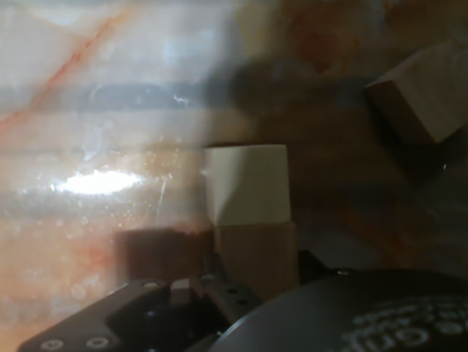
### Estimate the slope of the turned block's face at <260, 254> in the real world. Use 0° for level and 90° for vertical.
8°

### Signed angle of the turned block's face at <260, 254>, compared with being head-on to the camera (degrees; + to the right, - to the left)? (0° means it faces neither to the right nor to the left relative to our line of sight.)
4

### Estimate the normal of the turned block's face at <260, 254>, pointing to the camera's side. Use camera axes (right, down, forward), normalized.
x=0.03, y=-0.01, z=-1.00

